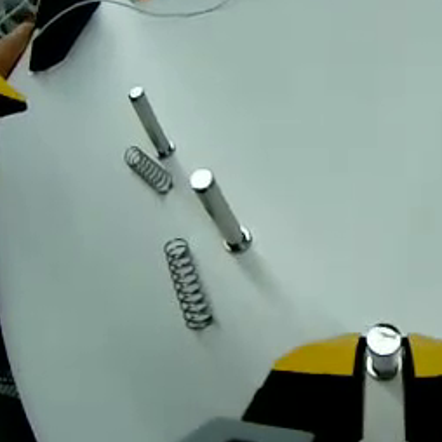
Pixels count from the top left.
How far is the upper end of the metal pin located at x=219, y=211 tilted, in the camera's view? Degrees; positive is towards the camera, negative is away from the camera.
51
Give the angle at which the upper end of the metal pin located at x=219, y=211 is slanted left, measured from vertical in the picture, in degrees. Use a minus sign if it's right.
31
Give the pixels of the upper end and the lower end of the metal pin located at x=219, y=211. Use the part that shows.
x=196, y=170 and x=244, y=250
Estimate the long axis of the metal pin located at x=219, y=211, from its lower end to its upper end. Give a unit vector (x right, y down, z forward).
(-0.34, -0.53, -0.78)
